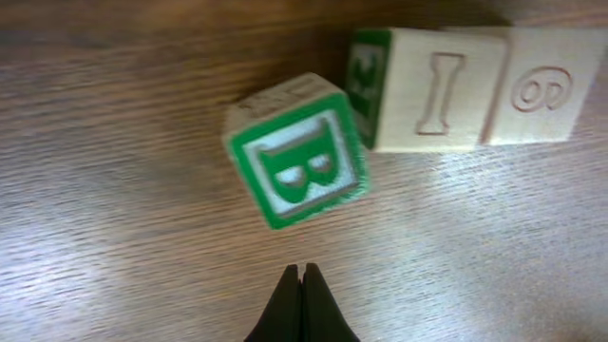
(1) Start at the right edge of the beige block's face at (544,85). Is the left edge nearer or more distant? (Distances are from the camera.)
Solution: Nearer
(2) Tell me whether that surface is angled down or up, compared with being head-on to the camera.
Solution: Down
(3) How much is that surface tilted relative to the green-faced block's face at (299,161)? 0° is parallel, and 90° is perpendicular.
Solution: 1 degree
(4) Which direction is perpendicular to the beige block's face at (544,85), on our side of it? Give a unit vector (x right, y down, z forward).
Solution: x=0.18, y=0.39, z=-0.90
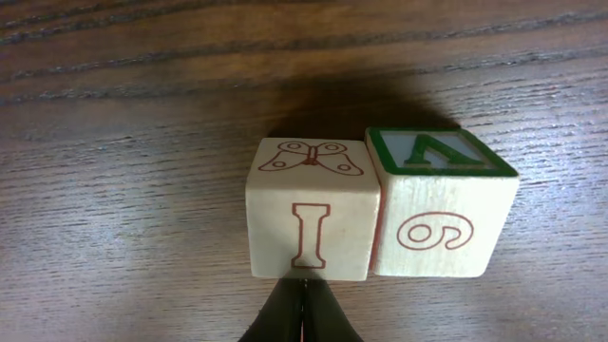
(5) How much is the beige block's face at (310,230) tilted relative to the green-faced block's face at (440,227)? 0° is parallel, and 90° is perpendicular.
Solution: 0 degrees
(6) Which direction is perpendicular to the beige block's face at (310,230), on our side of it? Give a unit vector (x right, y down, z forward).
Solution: x=-0.03, y=0.47, z=-0.88
